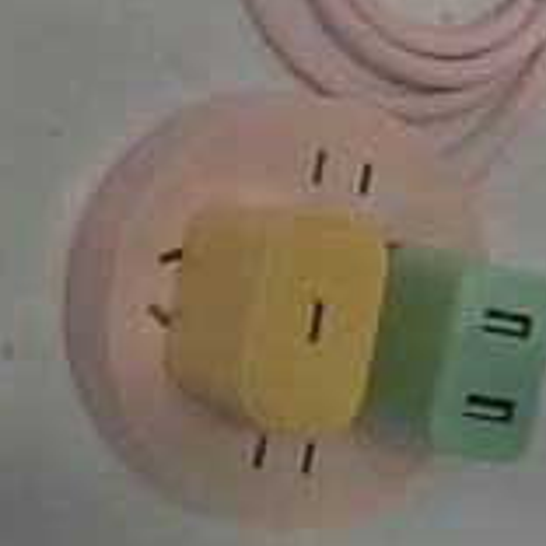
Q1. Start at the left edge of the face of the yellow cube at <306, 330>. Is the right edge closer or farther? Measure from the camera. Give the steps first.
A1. Normal (right, down, forward): x=0.44, y=0.09, z=-0.89
Result: farther

